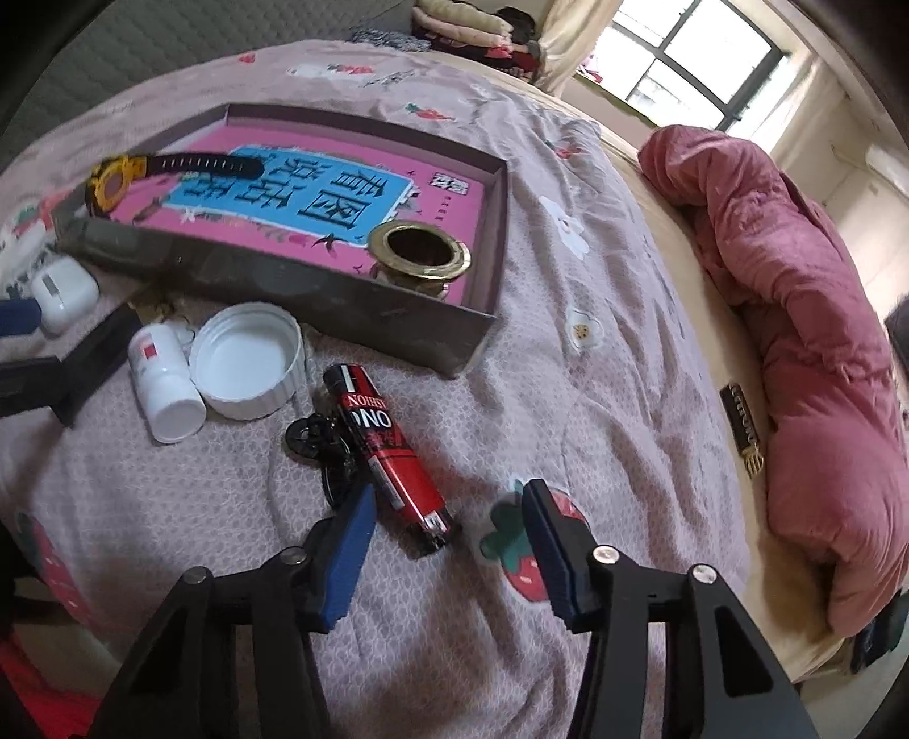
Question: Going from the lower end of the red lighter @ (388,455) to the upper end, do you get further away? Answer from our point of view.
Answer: Yes

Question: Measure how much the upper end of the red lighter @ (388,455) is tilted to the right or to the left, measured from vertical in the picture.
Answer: Left by 30 degrees

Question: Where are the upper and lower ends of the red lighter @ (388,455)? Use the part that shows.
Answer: (337,362) and (443,546)

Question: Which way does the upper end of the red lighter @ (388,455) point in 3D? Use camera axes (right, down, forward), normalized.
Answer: [-0.53, -0.80, 0.28]

